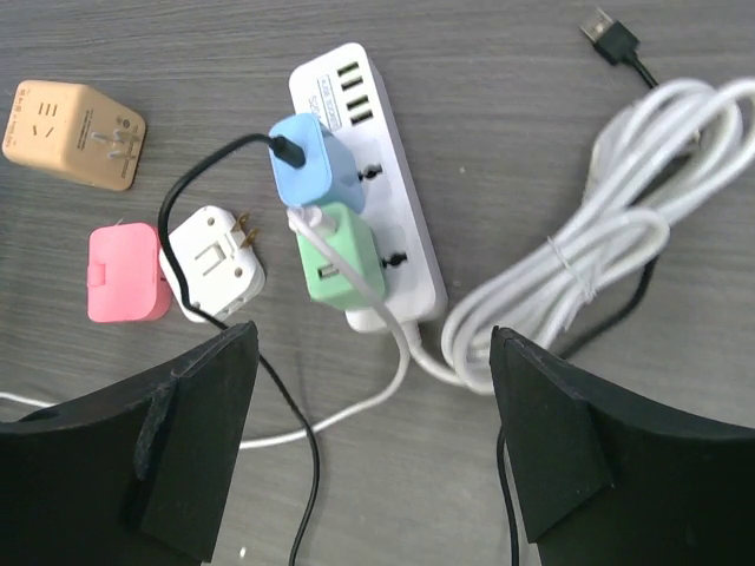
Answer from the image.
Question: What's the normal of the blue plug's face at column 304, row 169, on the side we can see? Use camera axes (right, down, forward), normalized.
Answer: [-0.33, -0.12, -0.94]

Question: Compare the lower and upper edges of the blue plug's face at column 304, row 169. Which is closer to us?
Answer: Lower.

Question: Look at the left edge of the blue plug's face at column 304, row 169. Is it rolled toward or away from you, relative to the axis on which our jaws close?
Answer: Away.

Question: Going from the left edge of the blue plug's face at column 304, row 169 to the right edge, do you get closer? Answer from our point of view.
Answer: Yep.

